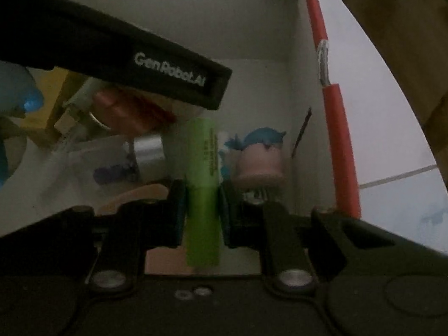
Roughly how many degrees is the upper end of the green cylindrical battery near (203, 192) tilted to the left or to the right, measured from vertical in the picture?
Left by 1°.
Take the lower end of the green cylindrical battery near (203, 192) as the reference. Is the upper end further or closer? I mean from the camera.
Further.
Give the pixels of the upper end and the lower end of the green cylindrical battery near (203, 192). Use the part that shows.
(202, 118) and (204, 266)
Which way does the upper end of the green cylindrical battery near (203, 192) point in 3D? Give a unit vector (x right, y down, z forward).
(-0.04, -0.91, 0.42)
